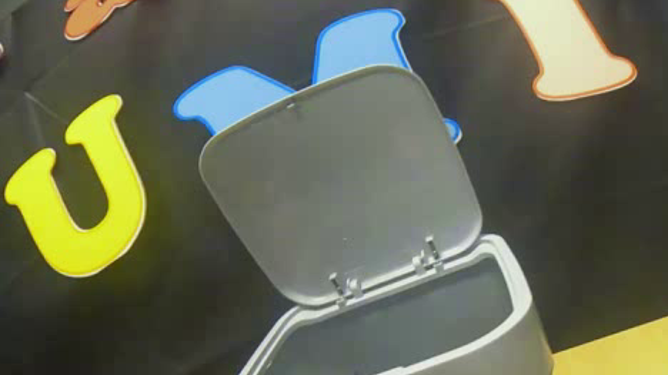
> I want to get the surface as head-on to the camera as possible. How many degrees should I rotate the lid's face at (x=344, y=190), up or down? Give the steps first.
Normal (right, down, forward): (-0.14, 0.15, -0.98)
Result: Turn it up by 9°.
